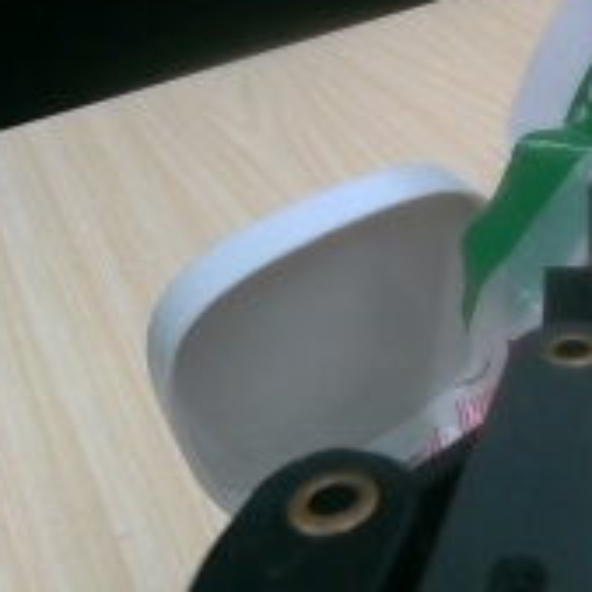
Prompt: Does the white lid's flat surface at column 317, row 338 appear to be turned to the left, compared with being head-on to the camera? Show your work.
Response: Normal (right, down, forward): (0.47, 0.61, -0.64)
Result: no

